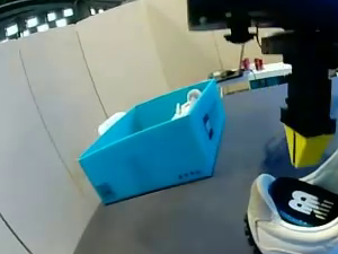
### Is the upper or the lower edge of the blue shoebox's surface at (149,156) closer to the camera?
the upper edge

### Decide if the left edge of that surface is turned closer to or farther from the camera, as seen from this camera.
farther from the camera

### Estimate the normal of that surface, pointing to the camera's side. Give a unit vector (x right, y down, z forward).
(-0.26, 0.39, -0.88)

